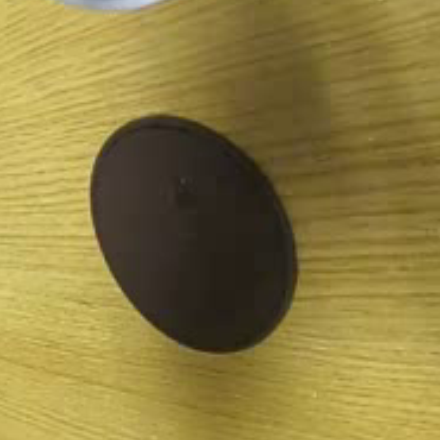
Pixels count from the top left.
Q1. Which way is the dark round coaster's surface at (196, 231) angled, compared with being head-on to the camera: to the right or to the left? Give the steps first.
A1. Normal (right, down, forward): [-0.55, 0.39, -0.74]
Result: to the left

